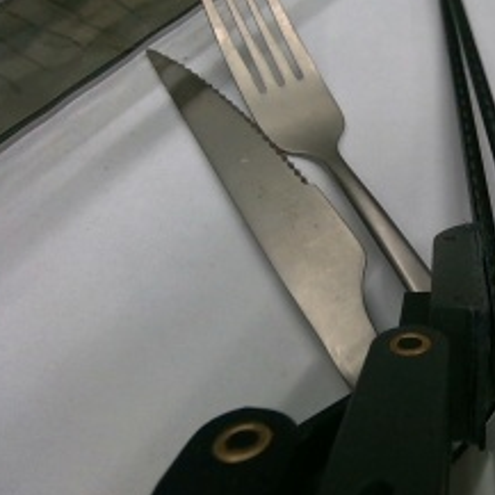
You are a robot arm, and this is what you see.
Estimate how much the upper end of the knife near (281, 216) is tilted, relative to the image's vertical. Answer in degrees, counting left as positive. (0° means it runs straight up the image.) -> 34
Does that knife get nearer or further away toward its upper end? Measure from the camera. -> Further away.
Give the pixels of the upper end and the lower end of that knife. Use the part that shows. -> (165, 43) and (382, 364)
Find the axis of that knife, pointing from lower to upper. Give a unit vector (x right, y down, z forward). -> (-0.43, -0.74, 0.52)
